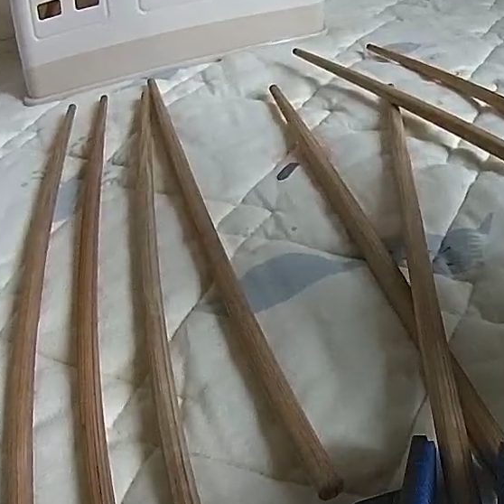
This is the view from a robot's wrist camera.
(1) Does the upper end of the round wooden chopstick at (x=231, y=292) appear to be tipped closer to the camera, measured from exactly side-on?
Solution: no
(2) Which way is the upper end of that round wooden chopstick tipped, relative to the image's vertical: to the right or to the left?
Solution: left
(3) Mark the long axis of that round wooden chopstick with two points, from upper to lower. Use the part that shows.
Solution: (x=150, y=80) and (x=334, y=496)
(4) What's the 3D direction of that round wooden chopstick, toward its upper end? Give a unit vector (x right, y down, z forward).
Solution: (-0.32, -0.61, 0.72)
